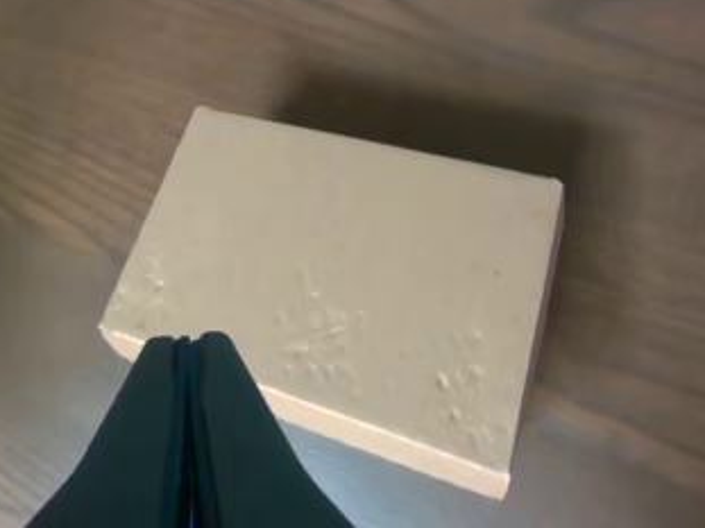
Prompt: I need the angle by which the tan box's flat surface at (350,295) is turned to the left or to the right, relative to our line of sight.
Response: 8° to the left

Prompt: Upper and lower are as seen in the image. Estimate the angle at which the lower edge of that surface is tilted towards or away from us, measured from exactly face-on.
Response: 6° towards us

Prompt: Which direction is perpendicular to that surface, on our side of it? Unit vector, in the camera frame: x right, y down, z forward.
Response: [-0.14, -0.14, -0.98]

